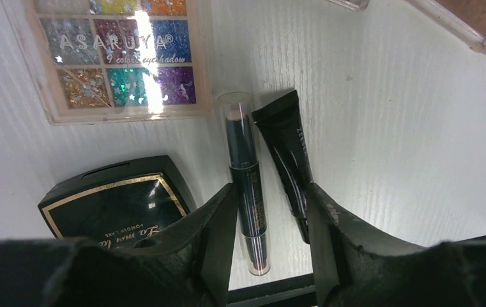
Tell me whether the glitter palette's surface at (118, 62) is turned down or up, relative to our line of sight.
Down.
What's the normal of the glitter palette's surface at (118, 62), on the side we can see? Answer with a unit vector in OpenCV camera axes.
x=0.07, y=0.44, z=-0.90
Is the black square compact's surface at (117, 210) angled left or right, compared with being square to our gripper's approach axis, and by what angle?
12 deg right.
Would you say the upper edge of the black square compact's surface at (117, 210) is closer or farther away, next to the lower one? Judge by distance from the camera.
Closer.
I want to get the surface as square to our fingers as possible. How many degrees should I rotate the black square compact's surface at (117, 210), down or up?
Turn it 27 deg down.
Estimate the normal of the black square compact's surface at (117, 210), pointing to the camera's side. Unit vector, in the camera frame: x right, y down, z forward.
x=0.09, y=0.39, z=-0.92
